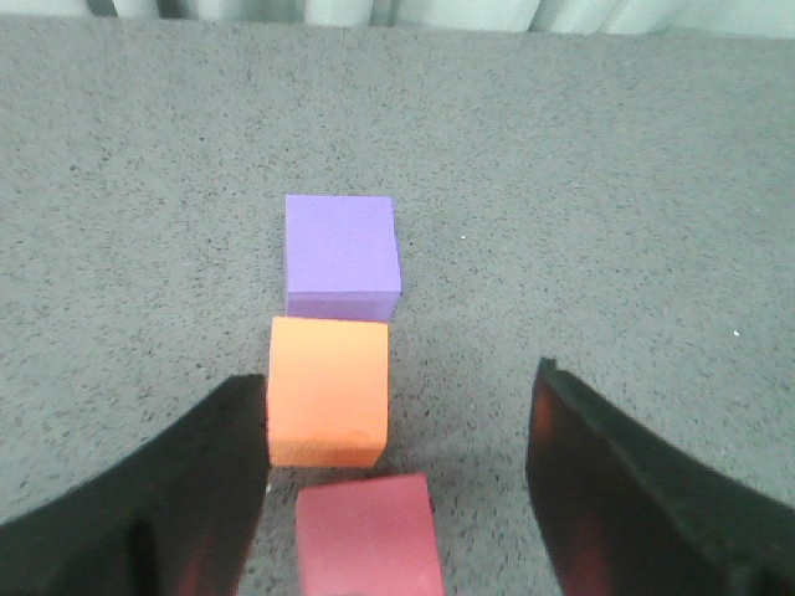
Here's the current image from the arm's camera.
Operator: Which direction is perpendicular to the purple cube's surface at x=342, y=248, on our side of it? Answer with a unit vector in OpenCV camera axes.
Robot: (0.18, -0.42, -0.89)
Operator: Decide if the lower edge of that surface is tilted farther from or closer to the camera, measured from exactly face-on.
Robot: Closer.
